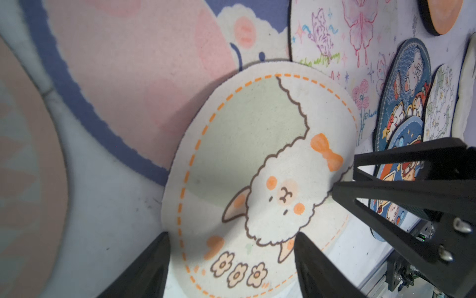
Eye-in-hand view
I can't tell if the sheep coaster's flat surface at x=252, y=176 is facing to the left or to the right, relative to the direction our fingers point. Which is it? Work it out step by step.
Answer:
Normal (right, down, forward): (0.47, 0.18, -0.86)
Fingers: (-0.02, -0.46, 0.89)
Result: right
